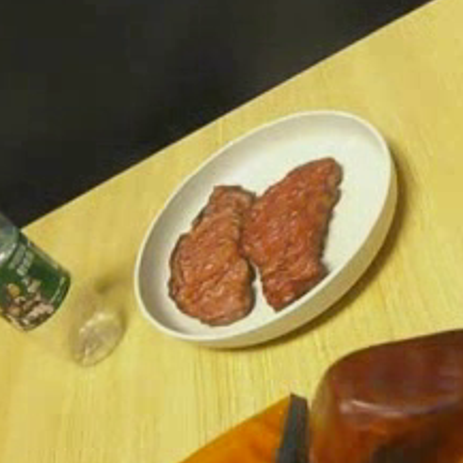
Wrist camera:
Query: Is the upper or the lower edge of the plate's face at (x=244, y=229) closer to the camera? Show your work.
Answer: Normal (right, down, forward): [-0.58, -0.56, -0.59]
Result: the lower edge
